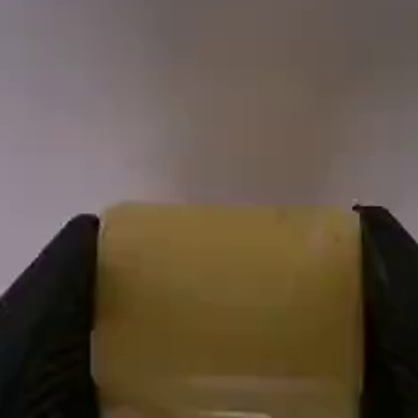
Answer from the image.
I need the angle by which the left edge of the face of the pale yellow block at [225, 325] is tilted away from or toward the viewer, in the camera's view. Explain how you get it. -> Normal (right, down, forward): (-0.11, 0.06, -0.99)
Result: Away by 5 degrees.
